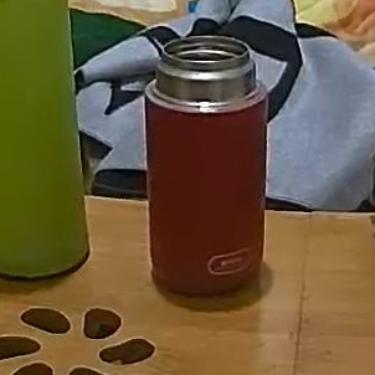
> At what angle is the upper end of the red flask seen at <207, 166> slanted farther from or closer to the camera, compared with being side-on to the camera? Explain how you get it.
Ends: upper <206, 36>; lower <208, 294>
Axis, lower to upper (right, down, forward): x=-0.01, y=-0.92, z=-0.39
Result: 22° closer
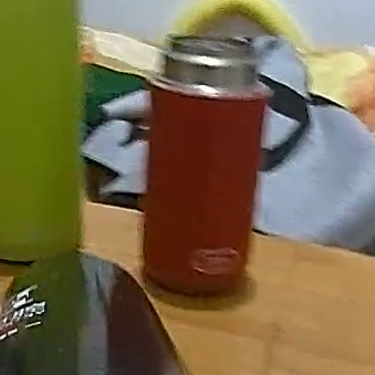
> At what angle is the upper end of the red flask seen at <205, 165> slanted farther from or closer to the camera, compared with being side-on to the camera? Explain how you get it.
Ends: upper <218, 37>; lower <188, 293>
Axis, lower to upper (right, down, forward): x=0.11, y=-0.95, z=-0.29
Result: 15° closer
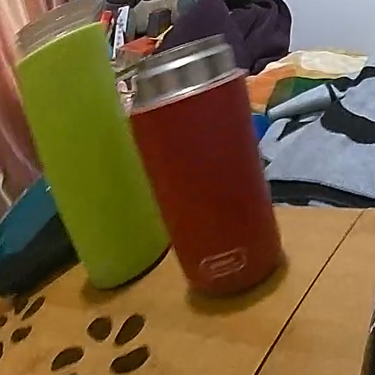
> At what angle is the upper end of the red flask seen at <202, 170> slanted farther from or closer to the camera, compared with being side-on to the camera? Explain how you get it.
Ends: upper <172, 48>; lower <243, 290>
Axis, lower to upper (right, down, forward): x=-0.34, y=-0.90, z=-0.27
Result: 15° closer
